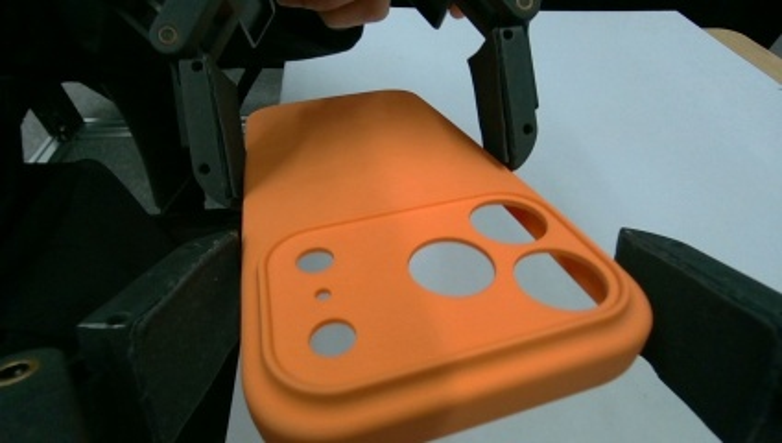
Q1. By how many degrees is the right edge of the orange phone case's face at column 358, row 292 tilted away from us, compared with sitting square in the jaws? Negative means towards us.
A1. -3

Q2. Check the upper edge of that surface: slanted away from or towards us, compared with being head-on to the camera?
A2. away

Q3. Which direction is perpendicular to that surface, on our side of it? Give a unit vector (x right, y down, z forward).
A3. (-0.04, -0.81, -0.58)

